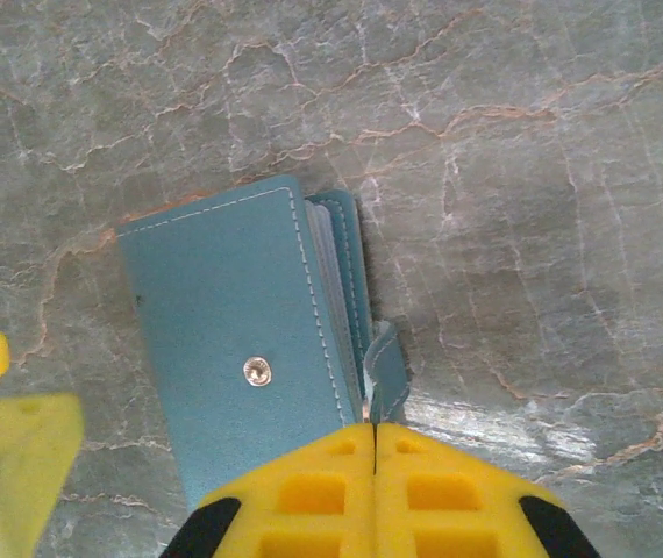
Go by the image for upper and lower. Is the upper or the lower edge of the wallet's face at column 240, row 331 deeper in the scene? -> lower
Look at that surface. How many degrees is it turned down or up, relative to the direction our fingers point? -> up by 18°
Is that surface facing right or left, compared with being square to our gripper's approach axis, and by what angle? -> left by 18°
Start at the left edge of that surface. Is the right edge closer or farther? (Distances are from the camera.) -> closer
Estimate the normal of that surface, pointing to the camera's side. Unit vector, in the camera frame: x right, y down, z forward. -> [-0.39, 0.14, -0.91]
